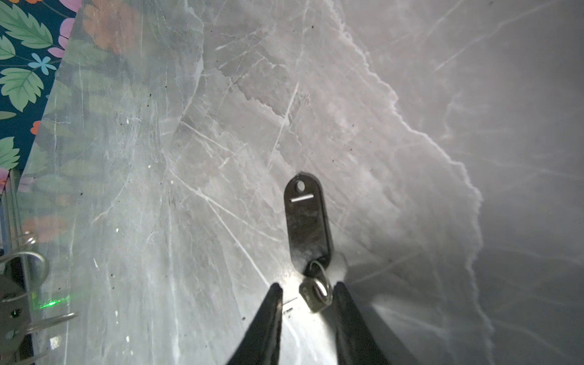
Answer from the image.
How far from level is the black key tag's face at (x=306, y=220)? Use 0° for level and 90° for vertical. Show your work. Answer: Normal (right, down, forward): [-0.49, -0.13, -0.86]
Up: [-0.51, -0.08, -0.86]
Result: 3 degrees
